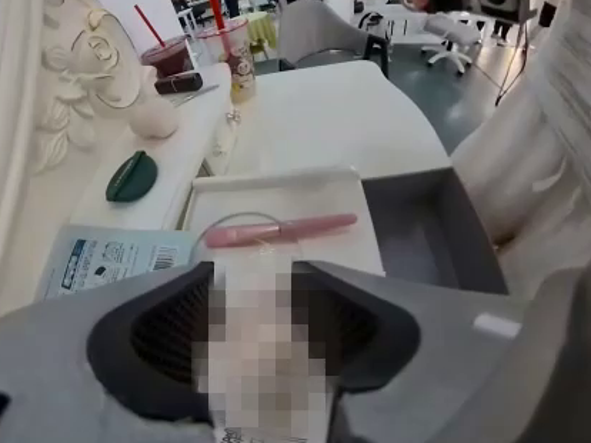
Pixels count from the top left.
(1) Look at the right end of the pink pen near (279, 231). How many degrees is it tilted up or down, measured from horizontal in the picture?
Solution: 7° up.
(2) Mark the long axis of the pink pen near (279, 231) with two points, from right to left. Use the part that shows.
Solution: (356, 219) and (203, 239)
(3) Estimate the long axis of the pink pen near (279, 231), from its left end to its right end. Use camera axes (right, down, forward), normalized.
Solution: (0.99, -0.15, -0.01)
